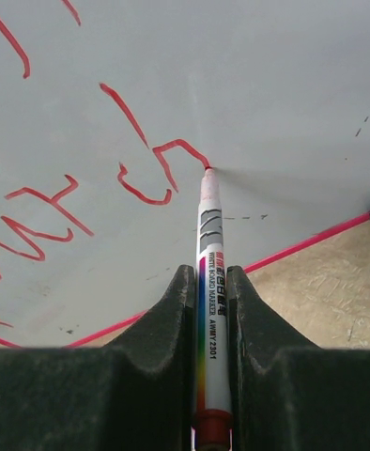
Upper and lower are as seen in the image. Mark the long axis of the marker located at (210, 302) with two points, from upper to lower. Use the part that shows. (207, 168) and (214, 450)
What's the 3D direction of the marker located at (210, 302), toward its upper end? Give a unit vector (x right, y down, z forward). x=0.04, y=-0.51, z=0.86
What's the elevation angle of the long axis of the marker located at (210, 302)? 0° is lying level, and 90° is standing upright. 36°
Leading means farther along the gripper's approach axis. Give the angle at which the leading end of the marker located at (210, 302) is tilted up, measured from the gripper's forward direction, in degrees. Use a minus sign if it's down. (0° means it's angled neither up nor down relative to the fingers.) -15
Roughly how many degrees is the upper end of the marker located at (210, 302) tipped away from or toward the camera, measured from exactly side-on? 56° away from the camera
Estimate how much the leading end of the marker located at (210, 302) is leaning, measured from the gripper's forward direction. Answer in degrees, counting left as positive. 1
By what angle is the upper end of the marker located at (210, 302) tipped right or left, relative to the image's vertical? 1° left
